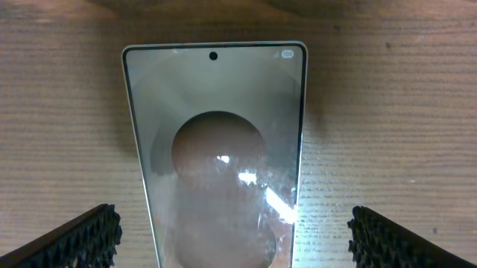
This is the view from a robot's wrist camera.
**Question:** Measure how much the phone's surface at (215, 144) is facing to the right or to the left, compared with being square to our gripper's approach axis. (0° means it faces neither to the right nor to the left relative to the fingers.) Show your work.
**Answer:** Normal (right, down, forward): x=-0.01, y=0.34, z=-0.94
Fingers: x=0.01, y=-0.44, z=0.90
Result: 0°.

